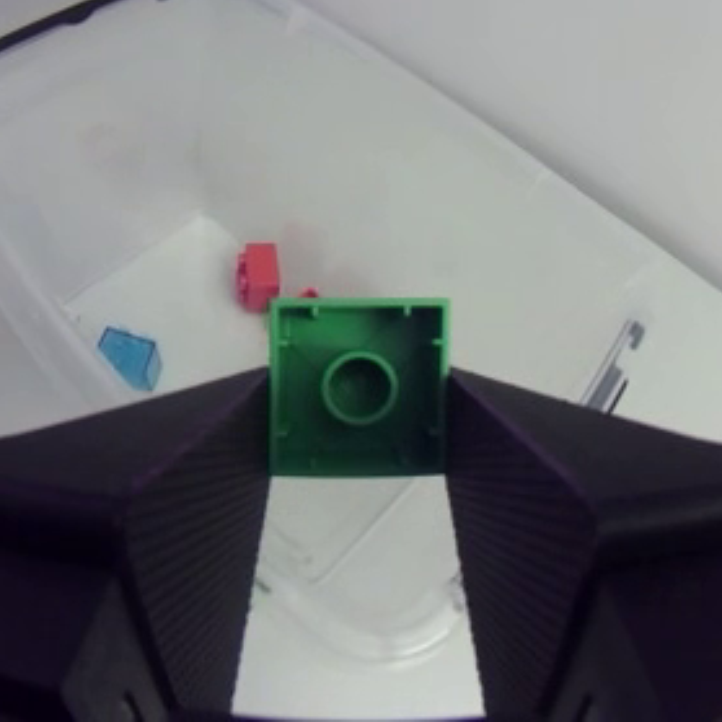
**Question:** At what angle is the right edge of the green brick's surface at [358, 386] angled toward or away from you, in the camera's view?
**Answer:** 3 degrees away from me

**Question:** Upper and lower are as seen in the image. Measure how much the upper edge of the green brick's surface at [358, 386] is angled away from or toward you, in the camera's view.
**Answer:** 4 degrees toward me

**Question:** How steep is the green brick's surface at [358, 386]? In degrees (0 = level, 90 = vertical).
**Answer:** 28 degrees

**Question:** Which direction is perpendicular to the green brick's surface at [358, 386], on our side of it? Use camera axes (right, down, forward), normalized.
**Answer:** [0.06, 0.03, -1.00]

